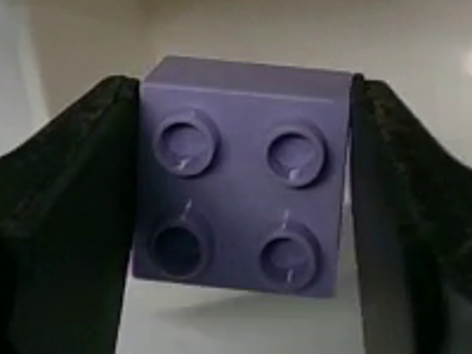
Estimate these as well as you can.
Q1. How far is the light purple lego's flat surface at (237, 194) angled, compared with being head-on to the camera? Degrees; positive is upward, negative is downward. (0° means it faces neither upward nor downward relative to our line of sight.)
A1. -20

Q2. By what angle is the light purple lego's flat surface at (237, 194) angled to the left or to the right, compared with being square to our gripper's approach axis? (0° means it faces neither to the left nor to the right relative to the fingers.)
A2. Left by 7°.

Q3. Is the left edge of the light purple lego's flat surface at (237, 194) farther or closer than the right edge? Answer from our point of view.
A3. Farther.

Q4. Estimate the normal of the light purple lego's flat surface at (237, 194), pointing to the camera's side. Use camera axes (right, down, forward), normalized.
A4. x=-0.14, y=0.33, z=-0.93

